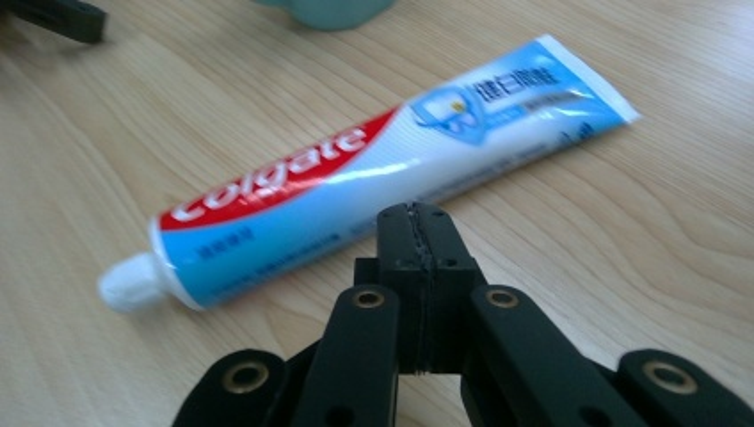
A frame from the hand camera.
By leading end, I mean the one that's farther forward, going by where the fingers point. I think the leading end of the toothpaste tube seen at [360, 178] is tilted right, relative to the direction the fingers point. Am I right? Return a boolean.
True
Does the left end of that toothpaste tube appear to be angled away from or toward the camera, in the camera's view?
Toward.
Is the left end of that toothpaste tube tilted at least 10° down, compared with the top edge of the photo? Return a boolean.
True
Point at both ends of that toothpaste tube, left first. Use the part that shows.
[105, 301] and [615, 55]
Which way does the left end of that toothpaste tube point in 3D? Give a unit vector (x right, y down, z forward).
[-0.87, 0.44, -0.22]
